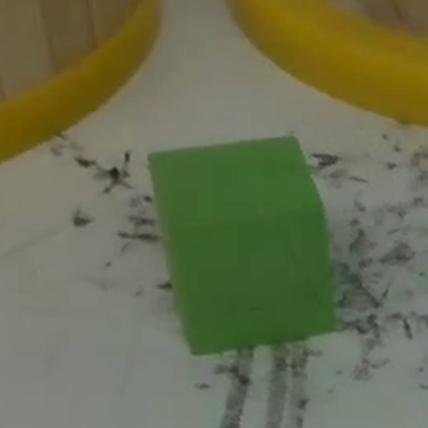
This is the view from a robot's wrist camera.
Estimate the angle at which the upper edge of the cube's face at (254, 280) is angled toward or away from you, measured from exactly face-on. 33° toward me.
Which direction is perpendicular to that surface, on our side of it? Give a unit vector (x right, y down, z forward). x=0.10, y=0.51, z=-0.86
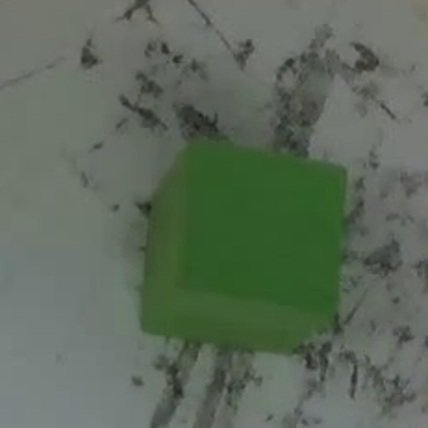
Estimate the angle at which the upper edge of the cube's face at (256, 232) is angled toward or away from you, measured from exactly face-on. 18° away from me.
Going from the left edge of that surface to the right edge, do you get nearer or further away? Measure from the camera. Further away.
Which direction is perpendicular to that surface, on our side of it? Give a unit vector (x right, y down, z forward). x=0.22, y=-0.30, z=-0.93
